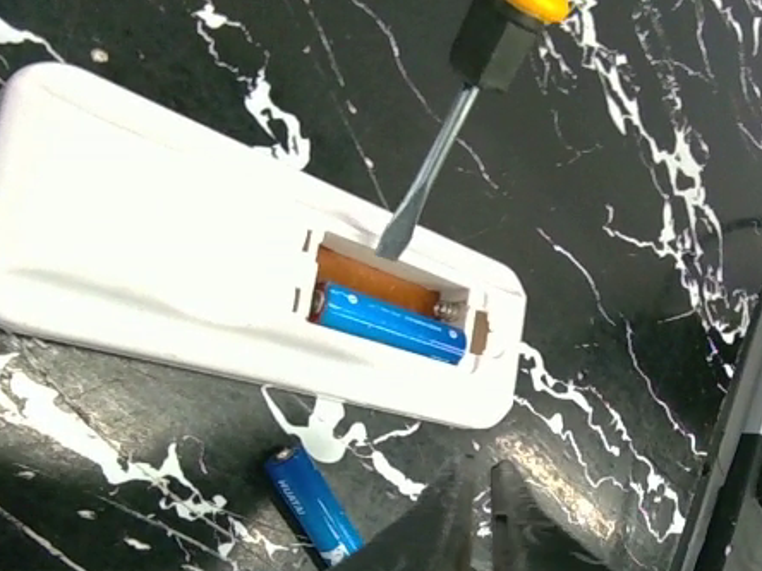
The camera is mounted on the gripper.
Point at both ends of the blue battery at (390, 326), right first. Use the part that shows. (466, 350) and (312, 301)
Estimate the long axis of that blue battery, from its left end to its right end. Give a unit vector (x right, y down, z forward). (0.80, 0.28, 0.53)
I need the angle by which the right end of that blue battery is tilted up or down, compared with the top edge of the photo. down by 18 deg
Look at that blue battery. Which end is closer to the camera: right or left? the left end
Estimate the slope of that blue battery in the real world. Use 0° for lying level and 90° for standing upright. 0 deg
